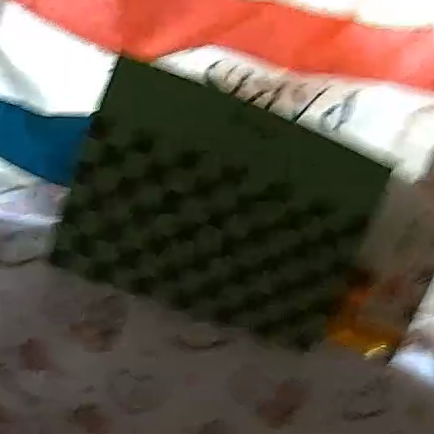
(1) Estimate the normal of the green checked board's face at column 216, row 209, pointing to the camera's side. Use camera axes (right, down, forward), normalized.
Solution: x=0.05, y=0.16, z=-0.99
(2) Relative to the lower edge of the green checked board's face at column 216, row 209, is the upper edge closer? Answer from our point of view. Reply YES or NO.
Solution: YES
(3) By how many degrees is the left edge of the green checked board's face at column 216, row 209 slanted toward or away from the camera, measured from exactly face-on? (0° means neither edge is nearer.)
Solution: 3 degrees toward the camera
